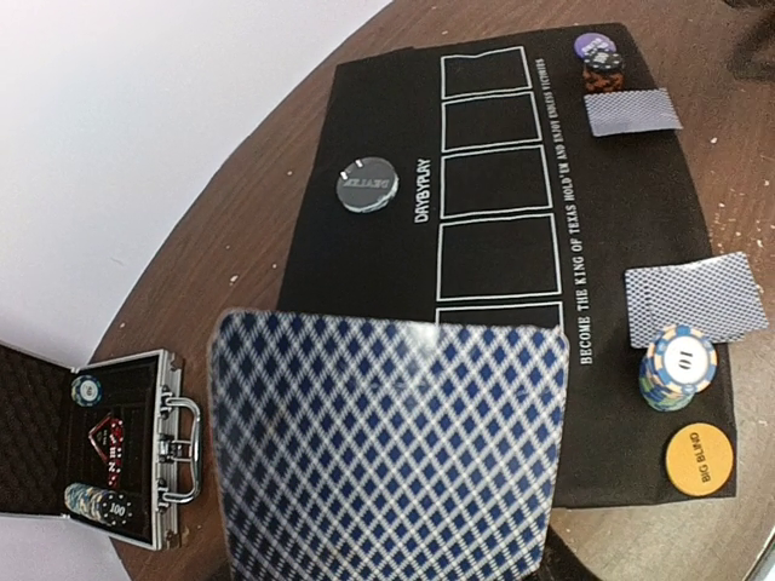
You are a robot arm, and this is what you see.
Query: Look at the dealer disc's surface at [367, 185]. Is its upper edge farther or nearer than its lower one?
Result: Farther
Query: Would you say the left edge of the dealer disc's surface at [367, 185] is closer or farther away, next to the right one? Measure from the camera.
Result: Farther away
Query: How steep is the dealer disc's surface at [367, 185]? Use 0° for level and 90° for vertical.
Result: 8 deg
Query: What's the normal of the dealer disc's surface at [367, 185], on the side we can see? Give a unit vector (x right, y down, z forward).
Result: [-0.26, -0.31, -0.91]
